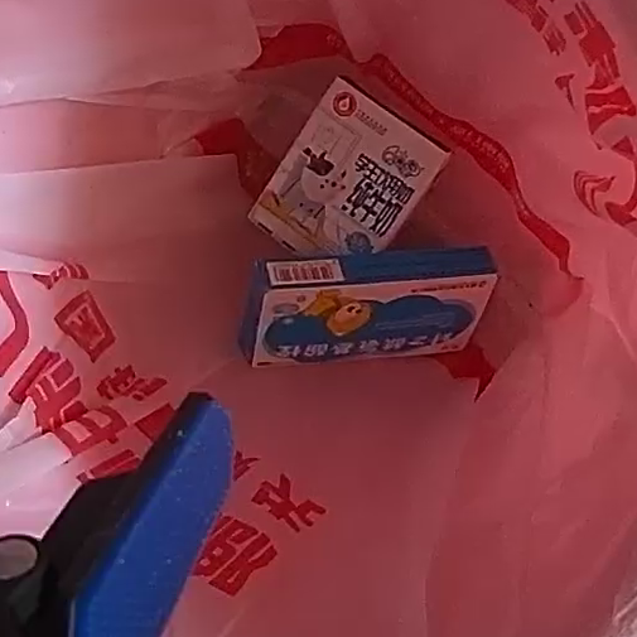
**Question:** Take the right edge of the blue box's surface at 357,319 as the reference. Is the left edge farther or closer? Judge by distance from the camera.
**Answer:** Closer

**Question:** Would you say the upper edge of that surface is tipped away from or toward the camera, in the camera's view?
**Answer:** Toward

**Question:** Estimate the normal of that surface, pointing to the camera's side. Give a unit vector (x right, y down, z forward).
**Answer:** x=0.22, y=0.74, z=-0.63

